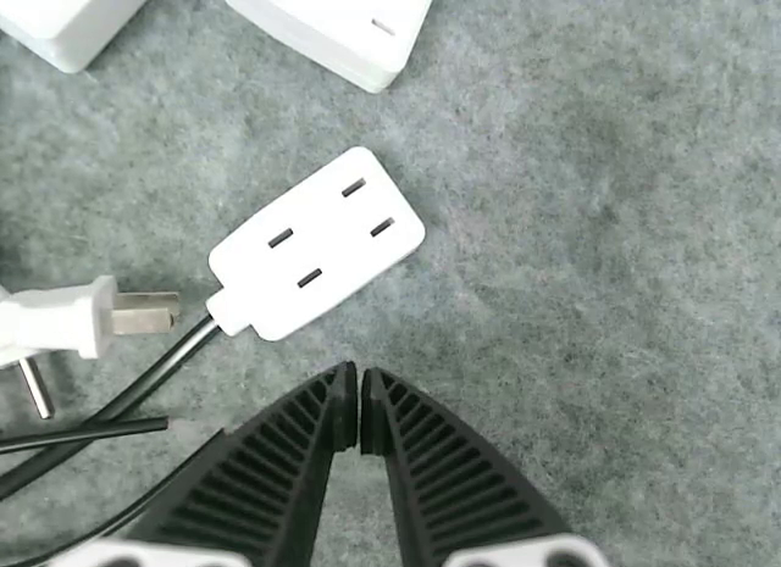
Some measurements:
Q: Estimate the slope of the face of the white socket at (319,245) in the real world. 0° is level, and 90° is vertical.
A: 5 degrees.
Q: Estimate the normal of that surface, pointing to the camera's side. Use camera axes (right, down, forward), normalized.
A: x=0.08, y=-0.05, z=-1.00
